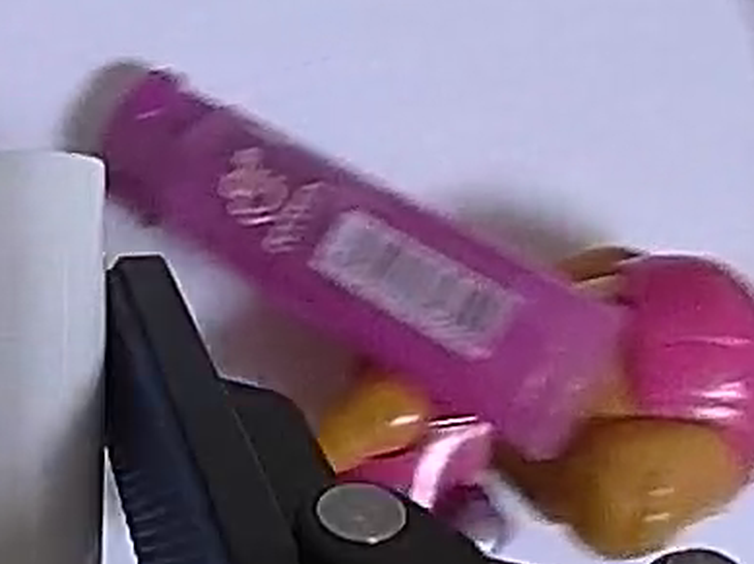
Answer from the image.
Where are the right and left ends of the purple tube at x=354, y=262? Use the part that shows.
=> x=599, y=404 and x=106, y=118
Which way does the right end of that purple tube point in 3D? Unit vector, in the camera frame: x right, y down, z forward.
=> [0.79, 0.46, -0.40]
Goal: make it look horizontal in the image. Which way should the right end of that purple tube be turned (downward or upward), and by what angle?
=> Turn it up by 30°
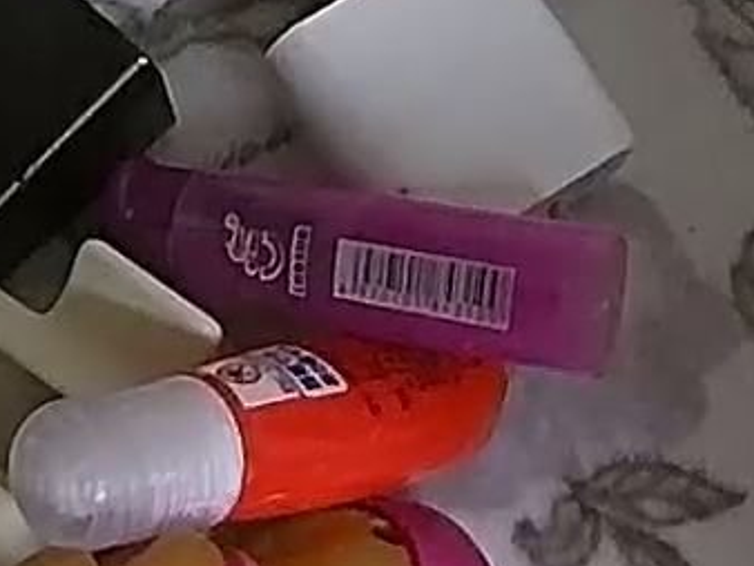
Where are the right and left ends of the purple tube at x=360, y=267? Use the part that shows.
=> x=621, y=313 and x=100, y=215
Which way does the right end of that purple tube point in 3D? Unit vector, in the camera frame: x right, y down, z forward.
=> [0.88, 0.17, -0.44]
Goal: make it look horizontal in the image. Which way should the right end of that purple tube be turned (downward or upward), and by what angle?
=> Turn it up by 11°
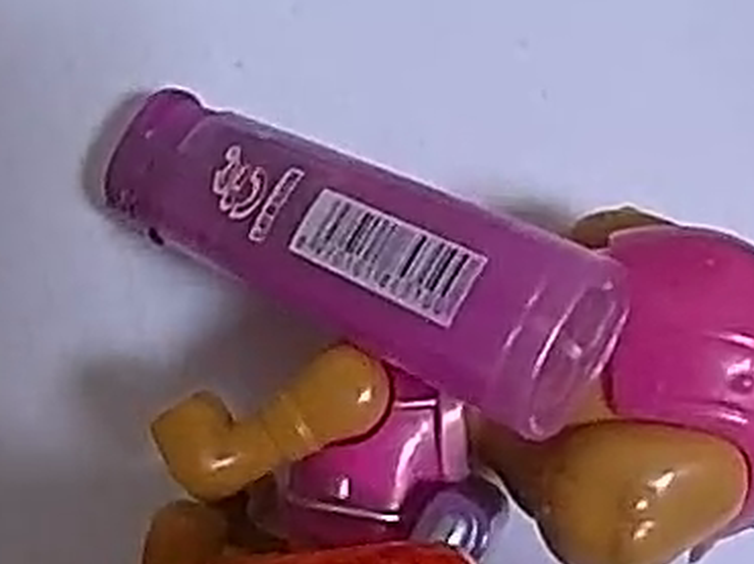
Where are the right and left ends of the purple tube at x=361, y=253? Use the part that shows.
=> x=603, y=373 and x=117, y=137
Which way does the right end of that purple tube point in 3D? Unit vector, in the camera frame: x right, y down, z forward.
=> [0.74, 0.37, -0.57]
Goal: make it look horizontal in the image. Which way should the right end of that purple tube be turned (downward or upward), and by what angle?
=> Turn it up by 26°
